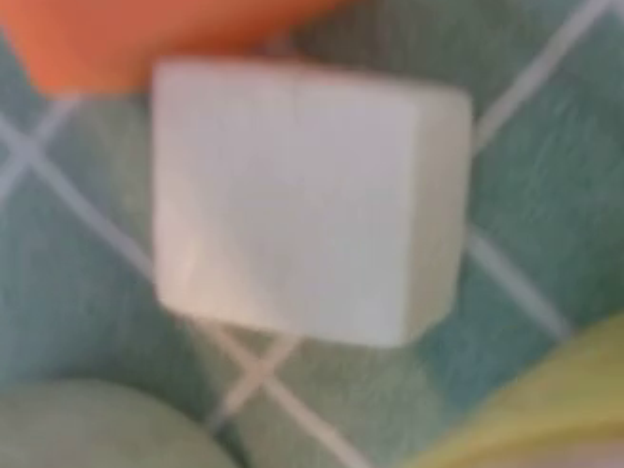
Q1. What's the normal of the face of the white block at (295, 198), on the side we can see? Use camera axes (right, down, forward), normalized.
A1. (-0.36, 0.16, -0.92)

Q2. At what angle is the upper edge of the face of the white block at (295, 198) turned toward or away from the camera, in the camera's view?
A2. Toward by 8 deg.

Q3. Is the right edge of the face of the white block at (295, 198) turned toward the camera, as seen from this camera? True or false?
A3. True.

